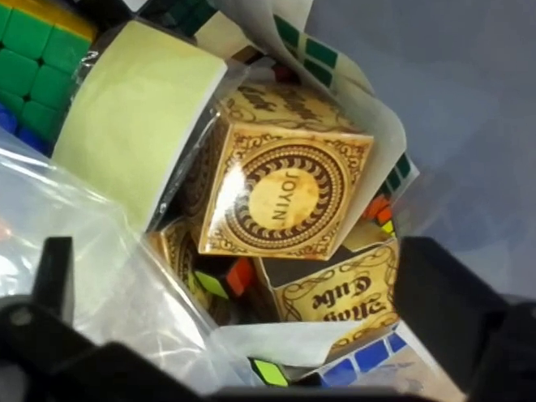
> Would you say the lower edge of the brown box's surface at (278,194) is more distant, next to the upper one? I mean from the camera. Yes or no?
Yes
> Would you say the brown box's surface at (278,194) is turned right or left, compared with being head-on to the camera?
Right
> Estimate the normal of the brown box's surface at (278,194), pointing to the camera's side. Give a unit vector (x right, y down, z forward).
x=0.33, y=0.47, z=-0.82
